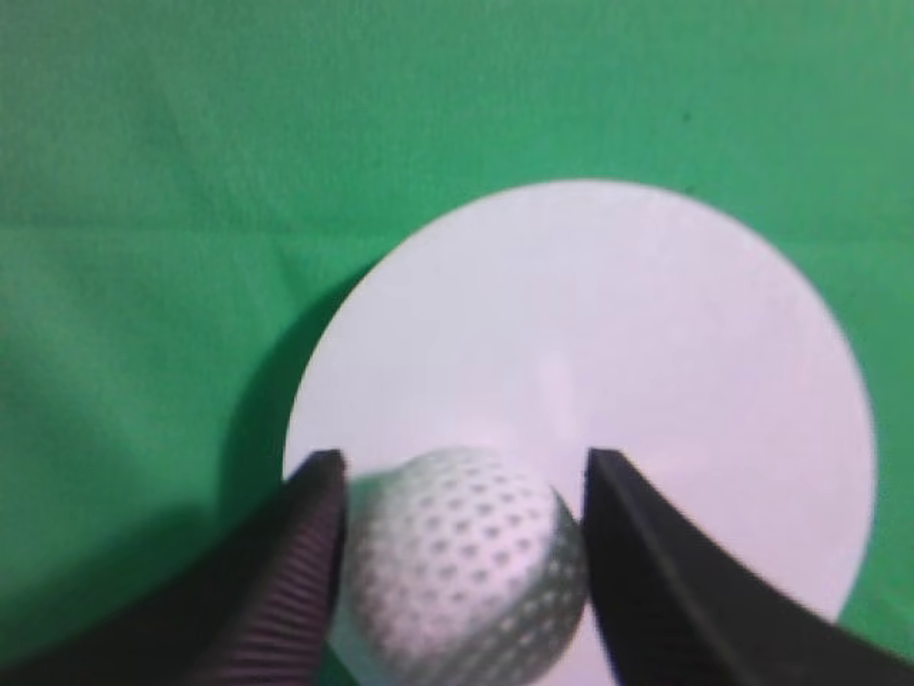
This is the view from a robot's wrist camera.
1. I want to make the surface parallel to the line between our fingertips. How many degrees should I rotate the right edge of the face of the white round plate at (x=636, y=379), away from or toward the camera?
turn it away from the camera by 2 deg
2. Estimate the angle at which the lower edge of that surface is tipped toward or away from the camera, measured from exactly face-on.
away from the camera by 5 deg
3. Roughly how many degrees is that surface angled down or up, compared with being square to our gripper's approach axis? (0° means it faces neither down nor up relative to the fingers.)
up by 20 deg
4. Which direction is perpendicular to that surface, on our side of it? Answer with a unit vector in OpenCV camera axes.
x=-0.04, y=0.04, z=-1.00
